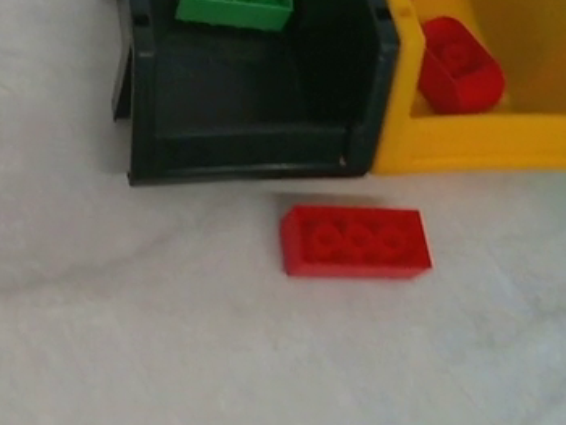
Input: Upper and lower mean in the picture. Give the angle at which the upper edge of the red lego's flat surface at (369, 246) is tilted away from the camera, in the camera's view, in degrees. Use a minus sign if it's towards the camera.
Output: 20
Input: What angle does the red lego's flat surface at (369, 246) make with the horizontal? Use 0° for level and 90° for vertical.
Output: 4 degrees
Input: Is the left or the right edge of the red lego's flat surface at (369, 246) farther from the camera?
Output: right
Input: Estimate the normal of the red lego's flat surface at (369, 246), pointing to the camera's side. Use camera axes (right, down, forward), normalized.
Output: (0.31, -0.36, -0.88)
